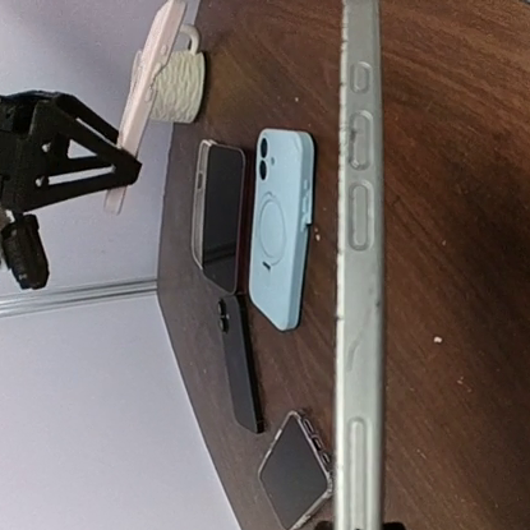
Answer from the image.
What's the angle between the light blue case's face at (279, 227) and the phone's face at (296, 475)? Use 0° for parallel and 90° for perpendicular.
1 degree
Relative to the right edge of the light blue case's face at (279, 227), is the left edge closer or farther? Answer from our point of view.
Farther
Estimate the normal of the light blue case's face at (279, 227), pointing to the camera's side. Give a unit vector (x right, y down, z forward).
[-0.90, 0.10, -0.41]
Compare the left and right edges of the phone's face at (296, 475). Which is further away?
Left
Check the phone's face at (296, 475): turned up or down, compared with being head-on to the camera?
Down
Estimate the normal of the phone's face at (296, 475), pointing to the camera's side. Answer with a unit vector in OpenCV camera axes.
[-0.91, 0.07, -0.42]
